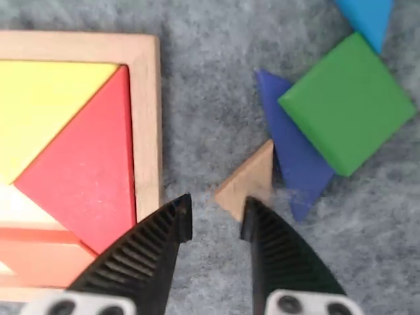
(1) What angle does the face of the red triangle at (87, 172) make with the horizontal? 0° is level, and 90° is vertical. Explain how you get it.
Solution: Normal (right, down, forward): x=-0.06, y=0.36, z=-0.93
Up: x=-0.05, y=0.37, z=-0.93
Result: 1°
